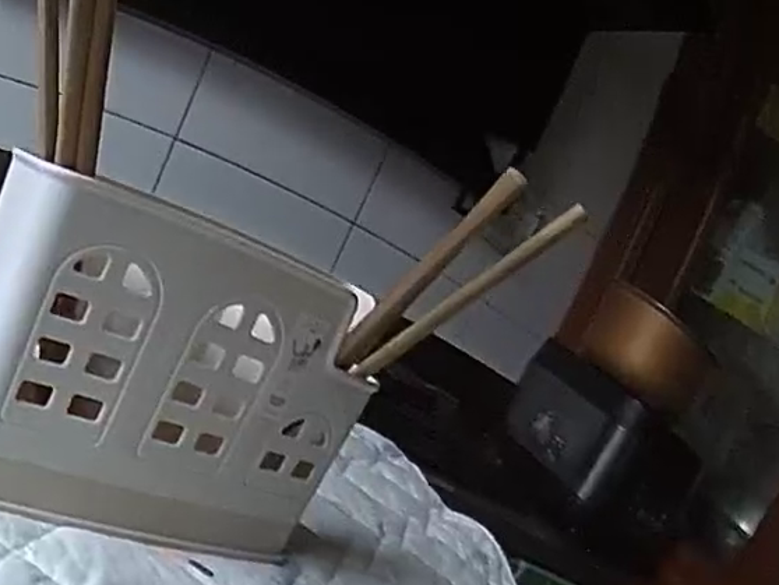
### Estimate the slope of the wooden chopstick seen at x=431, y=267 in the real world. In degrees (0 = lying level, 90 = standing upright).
62°

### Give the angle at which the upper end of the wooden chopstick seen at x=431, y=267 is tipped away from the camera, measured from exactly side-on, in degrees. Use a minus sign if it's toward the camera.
-23

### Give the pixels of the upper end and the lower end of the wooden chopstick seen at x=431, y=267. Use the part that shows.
x=519, y=172 and x=340, y=364

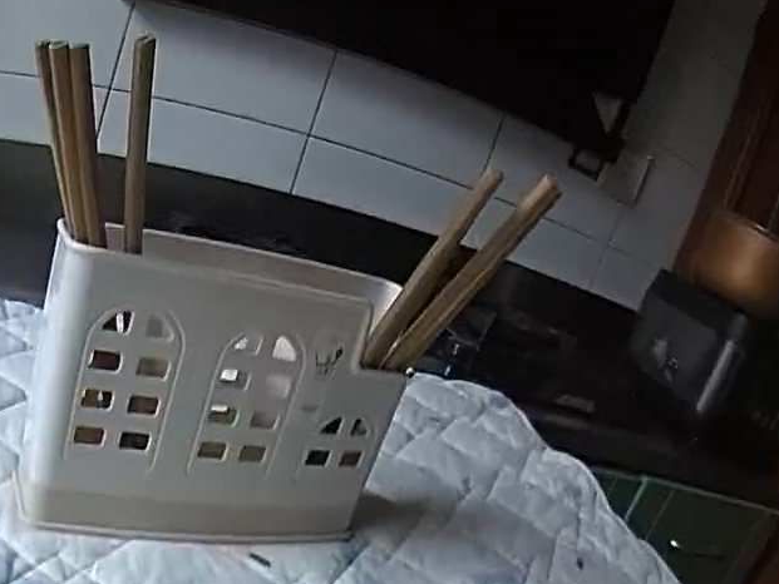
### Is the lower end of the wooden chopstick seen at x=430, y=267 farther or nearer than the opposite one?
Farther

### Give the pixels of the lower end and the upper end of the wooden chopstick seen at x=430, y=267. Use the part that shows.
x=364, y=367 and x=497, y=169

